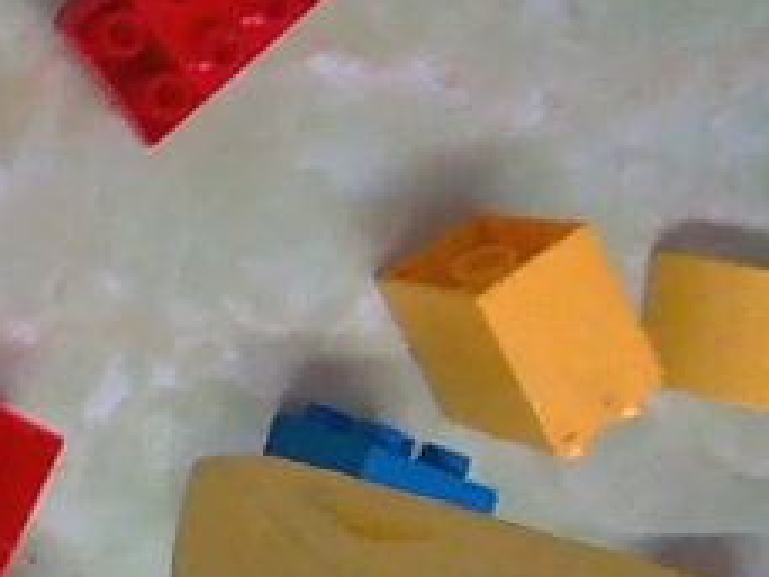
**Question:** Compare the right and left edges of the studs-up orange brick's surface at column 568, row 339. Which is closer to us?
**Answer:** The left edge

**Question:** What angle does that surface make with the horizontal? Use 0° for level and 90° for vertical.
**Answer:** 1°

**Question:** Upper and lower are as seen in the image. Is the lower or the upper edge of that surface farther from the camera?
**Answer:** The lower edge

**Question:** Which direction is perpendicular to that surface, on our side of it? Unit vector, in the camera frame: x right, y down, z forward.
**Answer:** [0.60, 0.09, -0.80]

